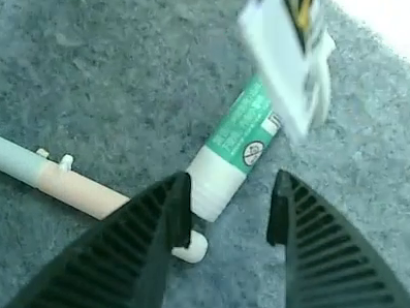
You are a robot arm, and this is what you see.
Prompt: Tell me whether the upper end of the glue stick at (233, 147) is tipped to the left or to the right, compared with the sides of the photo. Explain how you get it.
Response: Ends: upper (269, 82); lower (196, 215)
Result: to the right

